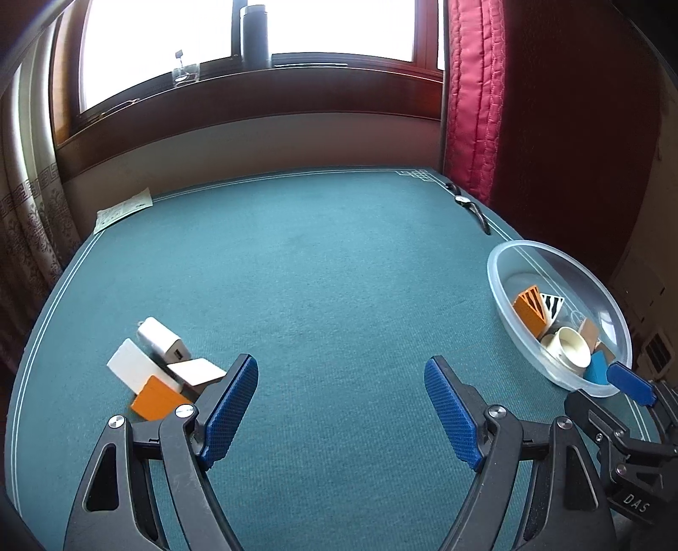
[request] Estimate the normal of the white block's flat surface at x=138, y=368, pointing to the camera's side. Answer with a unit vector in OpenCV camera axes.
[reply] (0.69, -0.39, -0.61)
